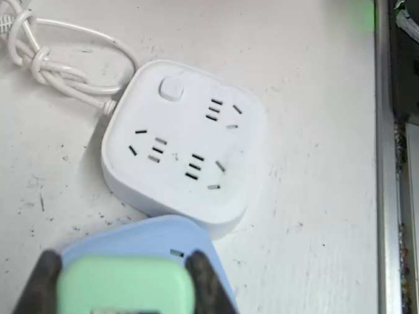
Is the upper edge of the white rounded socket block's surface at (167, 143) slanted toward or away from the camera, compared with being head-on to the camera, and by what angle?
Away from the camera by 26°.
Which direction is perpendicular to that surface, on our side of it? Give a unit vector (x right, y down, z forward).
(0.16, -0.42, -0.89)
